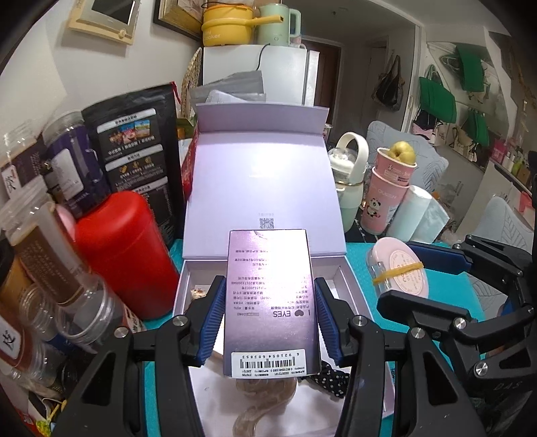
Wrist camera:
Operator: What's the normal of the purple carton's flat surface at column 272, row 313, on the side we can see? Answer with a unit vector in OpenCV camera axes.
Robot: x=0.03, y=-0.60, z=-0.80
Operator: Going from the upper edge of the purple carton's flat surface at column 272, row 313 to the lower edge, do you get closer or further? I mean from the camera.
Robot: Closer.
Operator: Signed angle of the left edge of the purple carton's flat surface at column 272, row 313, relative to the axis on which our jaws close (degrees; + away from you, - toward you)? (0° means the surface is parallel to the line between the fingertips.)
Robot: -1
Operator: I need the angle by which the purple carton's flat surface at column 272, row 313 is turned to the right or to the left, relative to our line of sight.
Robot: 3° right.
